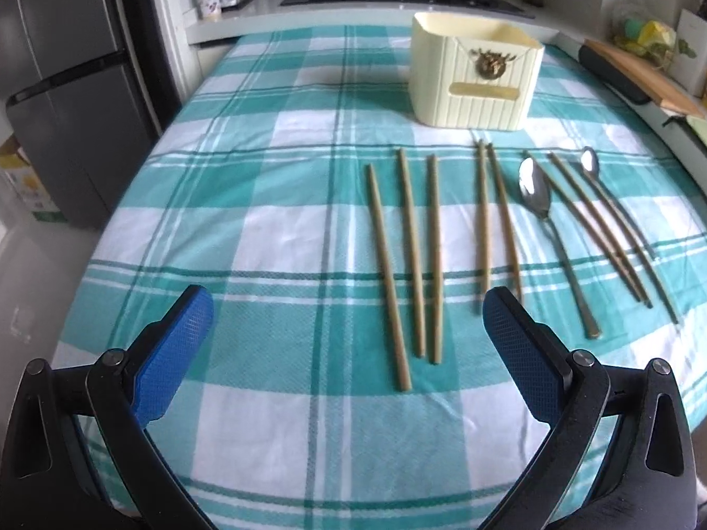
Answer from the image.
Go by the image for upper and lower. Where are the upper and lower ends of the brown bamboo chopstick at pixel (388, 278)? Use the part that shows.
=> (368, 165) and (405, 391)
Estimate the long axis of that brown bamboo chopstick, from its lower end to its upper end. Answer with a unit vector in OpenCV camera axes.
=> (-0.08, -0.83, 0.55)
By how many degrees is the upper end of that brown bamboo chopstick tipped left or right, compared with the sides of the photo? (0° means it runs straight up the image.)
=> 9° left
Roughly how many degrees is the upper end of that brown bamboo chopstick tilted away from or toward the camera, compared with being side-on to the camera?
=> 35° away
